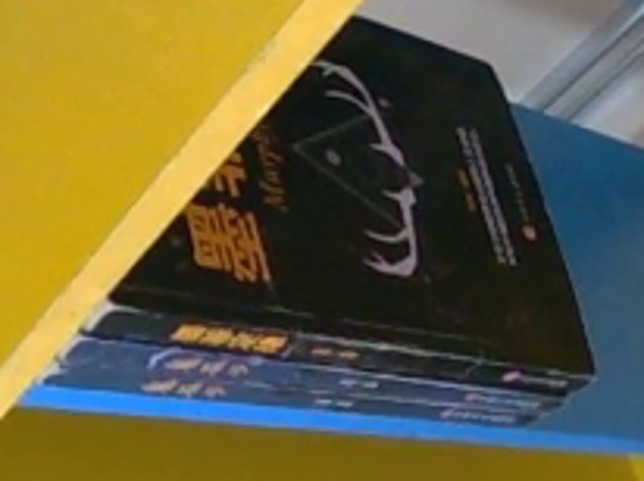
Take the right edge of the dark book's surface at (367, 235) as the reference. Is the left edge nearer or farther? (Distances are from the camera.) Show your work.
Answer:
Normal (right, down, forward): [0.60, -0.51, -0.61]
Result: Nearer.
